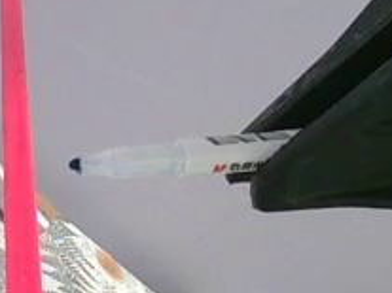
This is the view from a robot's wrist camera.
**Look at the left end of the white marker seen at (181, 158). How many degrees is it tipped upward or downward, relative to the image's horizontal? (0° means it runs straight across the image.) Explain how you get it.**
Ends: left (71, 168); right (296, 148)
Result: Down by 5 degrees.

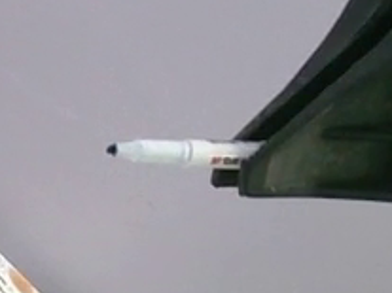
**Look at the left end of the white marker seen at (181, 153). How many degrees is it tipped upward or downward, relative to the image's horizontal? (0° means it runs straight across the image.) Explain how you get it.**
Ends: left (106, 150); right (258, 156)
Result: Up by 3 degrees.

